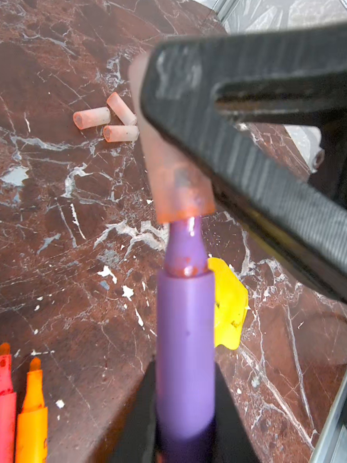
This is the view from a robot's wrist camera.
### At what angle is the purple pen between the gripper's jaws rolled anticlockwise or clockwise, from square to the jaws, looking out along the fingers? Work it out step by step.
Ends: upper (180, 216); lower (192, 462)
Axis, lower to upper (right, down, forward): (-0.05, -1.00, -0.07)
Fingers: (0.03, -0.46, 0.89)
Result: anticlockwise by 3 deg

